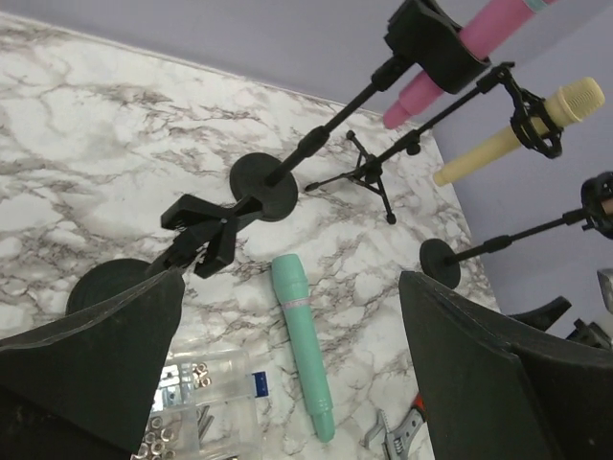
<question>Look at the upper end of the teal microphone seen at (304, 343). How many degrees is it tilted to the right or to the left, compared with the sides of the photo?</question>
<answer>13 degrees left</answer>
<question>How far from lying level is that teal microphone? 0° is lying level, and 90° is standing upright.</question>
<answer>4 degrees</answer>
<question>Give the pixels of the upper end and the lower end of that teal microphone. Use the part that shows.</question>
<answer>(283, 255) and (328, 441)</answer>
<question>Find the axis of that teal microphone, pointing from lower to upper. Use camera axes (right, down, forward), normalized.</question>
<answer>(-0.24, -0.95, 0.21)</answer>
